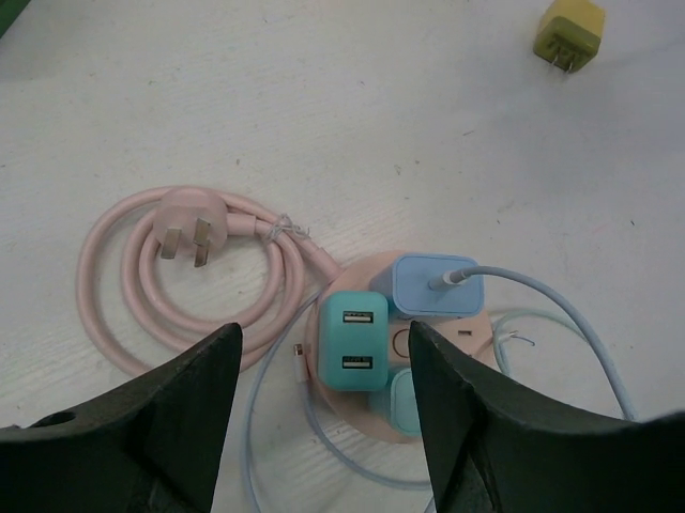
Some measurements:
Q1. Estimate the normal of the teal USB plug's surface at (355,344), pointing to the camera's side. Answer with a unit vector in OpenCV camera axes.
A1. [0.12, -0.21, -0.97]

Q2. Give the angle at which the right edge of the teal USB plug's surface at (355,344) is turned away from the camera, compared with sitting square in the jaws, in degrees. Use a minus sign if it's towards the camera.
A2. 7

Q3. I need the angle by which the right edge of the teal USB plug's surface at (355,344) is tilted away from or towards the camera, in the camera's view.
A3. 8° away from the camera

